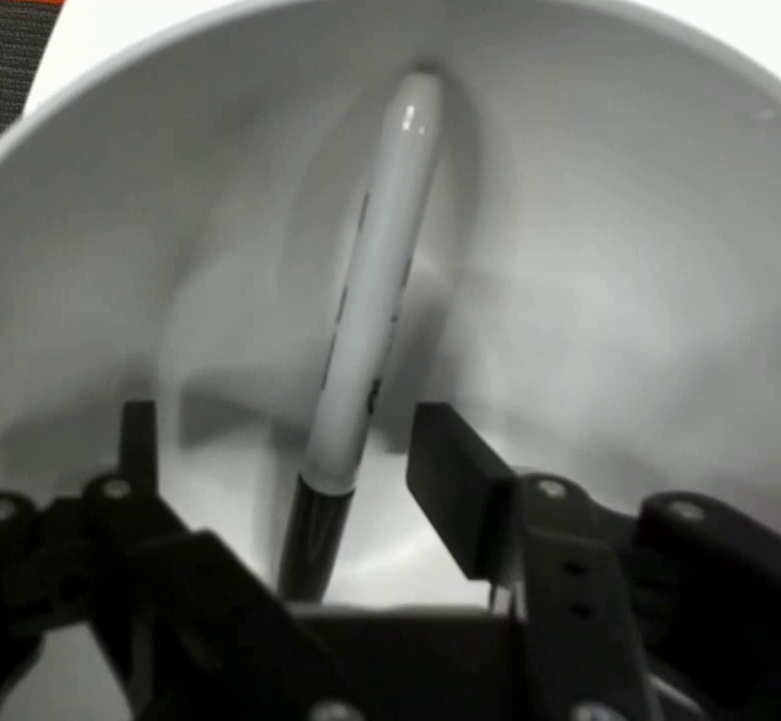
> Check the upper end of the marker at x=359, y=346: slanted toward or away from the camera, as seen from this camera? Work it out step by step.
Ends: upper x=427, y=73; lower x=296, y=603
Axis, lower to upper (right, down, forward): x=0.23, y=-0.89, z=-0.39
Result: Toward.
